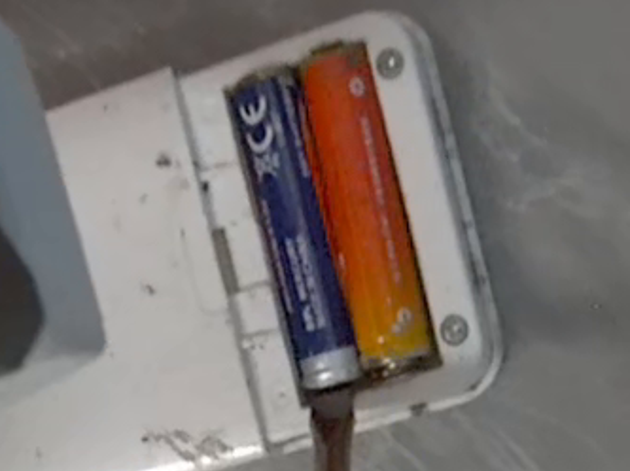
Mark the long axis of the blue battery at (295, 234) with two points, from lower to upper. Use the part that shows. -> (334, 388) and (255, 74)
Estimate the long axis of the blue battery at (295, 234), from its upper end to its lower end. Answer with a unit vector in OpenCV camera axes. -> x=0.26, y=0.95, z=-0.17
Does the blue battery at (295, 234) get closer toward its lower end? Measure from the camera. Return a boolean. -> True
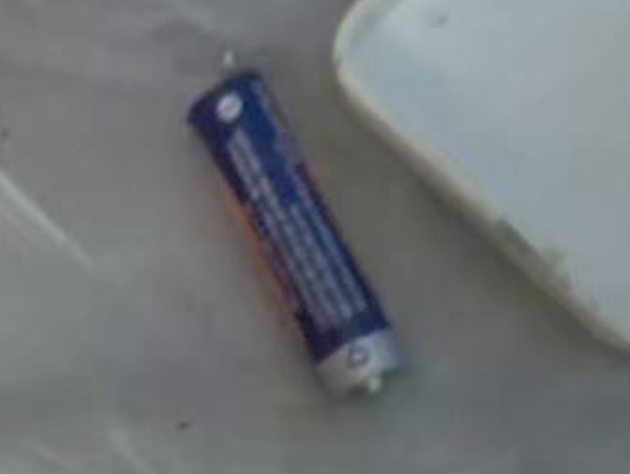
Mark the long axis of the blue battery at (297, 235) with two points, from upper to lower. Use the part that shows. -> (221, 78) and (372, 393)
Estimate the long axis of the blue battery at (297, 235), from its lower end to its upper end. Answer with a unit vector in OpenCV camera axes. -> x=-0.44, y=-0.88, z=0.20
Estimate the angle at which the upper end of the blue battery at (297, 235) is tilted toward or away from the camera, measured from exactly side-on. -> Away by 12 deg.
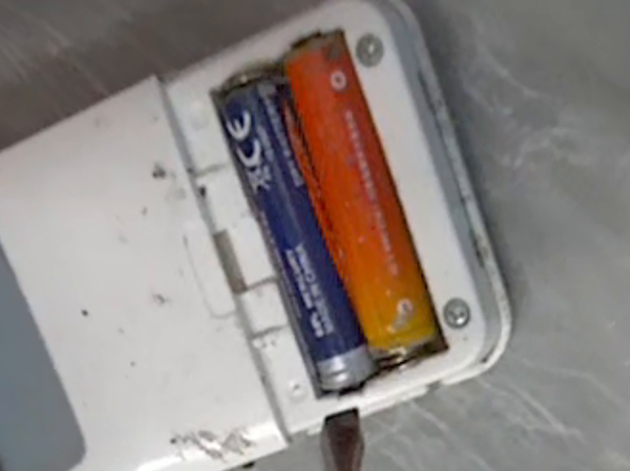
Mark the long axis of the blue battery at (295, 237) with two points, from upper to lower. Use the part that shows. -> (239, 77) and (349, 390)
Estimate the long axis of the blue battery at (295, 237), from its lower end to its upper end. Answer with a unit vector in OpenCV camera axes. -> x=-0.35, y=-0.94, z=0.04
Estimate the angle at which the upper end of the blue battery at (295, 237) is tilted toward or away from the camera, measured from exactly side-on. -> Away by 2 deg.
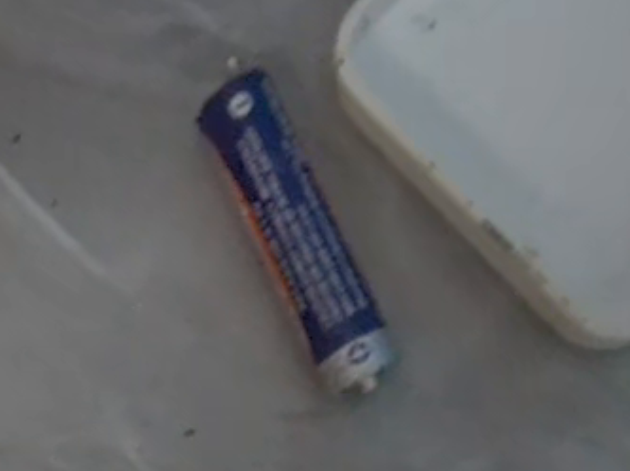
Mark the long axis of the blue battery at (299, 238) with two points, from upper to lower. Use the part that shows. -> (223, 84) and (373, 388)
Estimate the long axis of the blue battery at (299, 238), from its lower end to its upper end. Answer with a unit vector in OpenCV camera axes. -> x=-0.48, y=-0.84, z=0.24
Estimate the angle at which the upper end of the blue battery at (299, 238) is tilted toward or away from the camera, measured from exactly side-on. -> Away by 14 deg.
